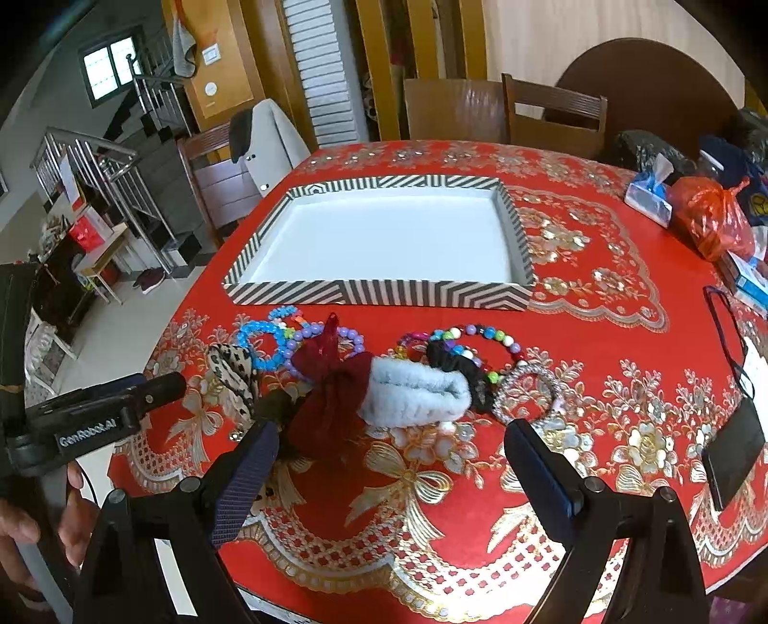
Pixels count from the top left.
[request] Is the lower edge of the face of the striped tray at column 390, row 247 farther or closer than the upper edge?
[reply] Closer
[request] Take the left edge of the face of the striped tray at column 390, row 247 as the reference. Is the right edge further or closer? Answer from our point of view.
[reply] Closer
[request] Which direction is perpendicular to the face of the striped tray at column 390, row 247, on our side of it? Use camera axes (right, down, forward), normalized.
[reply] [-0.13, -0.62, -0.77]
